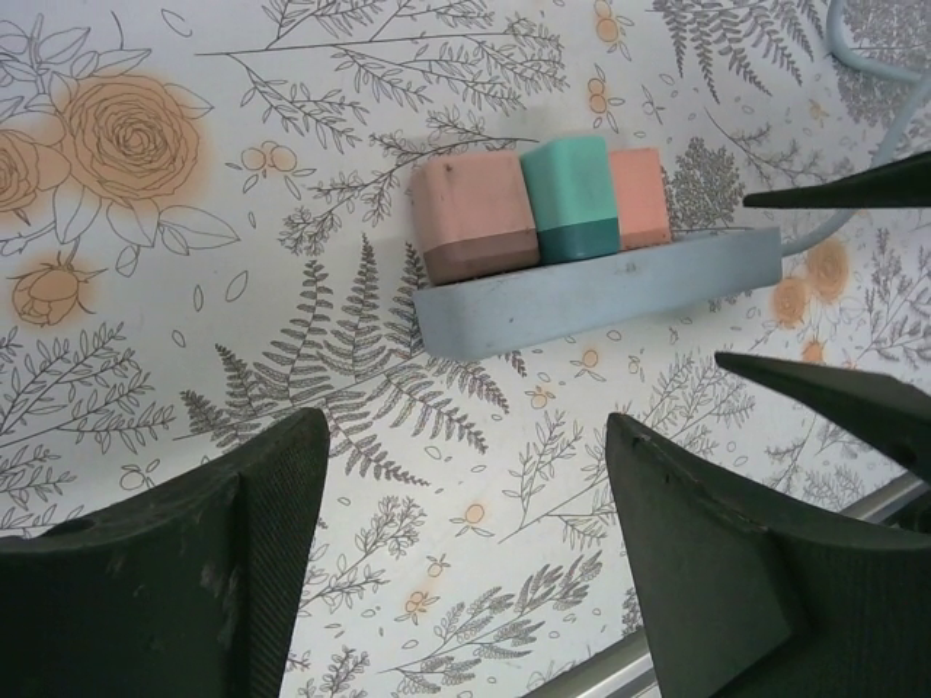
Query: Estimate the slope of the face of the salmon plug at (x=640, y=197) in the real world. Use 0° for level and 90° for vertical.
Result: 9°
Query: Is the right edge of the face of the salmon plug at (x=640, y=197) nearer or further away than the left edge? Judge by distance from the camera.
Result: Further away
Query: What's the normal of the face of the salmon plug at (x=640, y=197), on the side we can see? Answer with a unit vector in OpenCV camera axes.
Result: (0.57, -0.05, -0.82)
